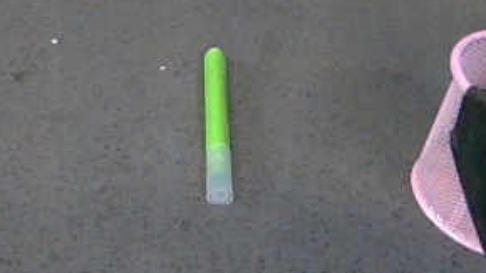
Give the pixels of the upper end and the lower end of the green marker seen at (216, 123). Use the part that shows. (214, 47) and (219, 203)
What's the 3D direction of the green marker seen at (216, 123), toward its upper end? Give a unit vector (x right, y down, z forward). [-0.04, -0.72, 0.69]
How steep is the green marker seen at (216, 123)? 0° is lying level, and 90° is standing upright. 2 degrees.
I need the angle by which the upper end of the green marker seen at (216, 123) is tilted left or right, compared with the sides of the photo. Left by 2 degrees.
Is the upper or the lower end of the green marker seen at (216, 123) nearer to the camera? The lower end.
